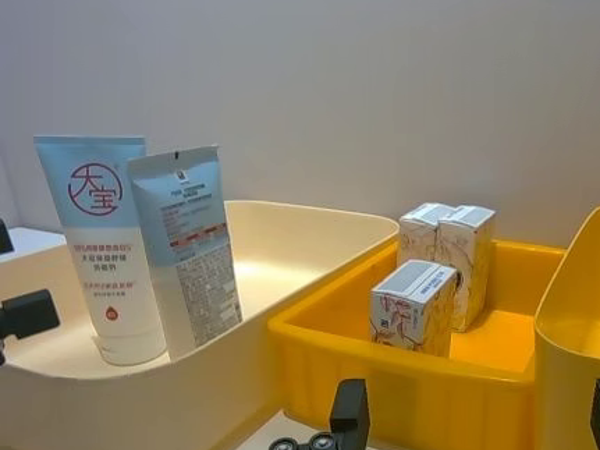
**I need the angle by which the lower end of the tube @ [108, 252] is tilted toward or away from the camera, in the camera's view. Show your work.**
Ends: lower [134, 363]; upper [81, 135]
Axis, upper to lower (right, down, forward): (0.12, 0.98, 0.13)
Result: Away from the camera by 8°.

